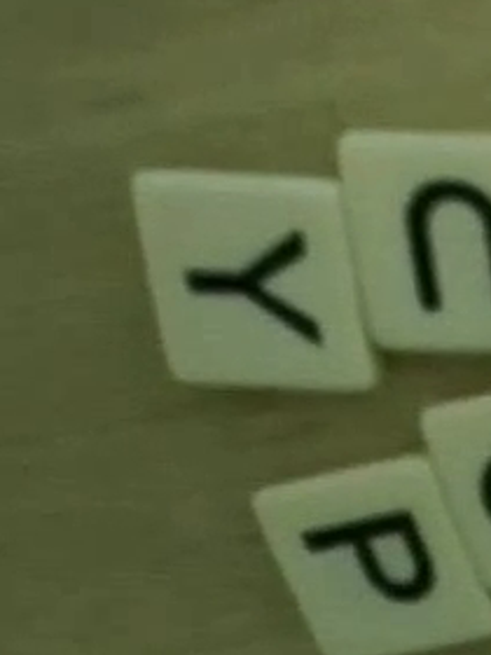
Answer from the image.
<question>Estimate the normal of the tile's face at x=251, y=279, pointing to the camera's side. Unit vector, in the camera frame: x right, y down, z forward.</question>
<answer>x=-0.45, y=0.21, z=-0.86</answer>
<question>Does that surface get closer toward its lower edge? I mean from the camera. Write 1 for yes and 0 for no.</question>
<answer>0</answer>
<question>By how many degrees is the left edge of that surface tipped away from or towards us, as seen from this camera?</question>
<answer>27° away from us.</answer>
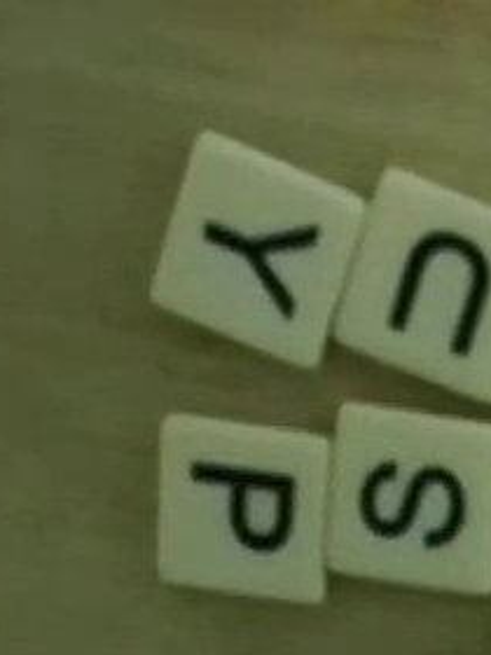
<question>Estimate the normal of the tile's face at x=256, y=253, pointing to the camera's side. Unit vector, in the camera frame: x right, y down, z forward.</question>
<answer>x=-0.29, y=0.04, z=-0.96</answer>
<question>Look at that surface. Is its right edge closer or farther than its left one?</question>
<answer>Closer.</answer>
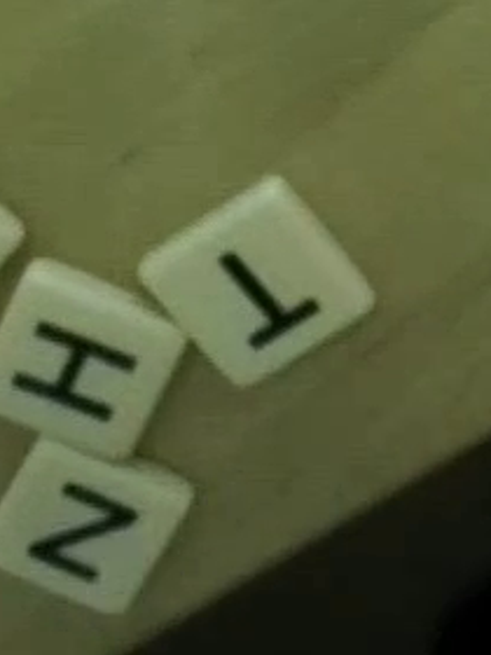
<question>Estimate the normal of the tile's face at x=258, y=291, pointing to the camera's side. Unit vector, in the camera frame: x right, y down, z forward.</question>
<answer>x=-0.14, y=0.49, z=-0.86</answer>
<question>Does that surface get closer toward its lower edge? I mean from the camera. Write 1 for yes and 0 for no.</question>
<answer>0</answer>
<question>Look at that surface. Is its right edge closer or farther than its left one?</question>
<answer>Closer.</answer>
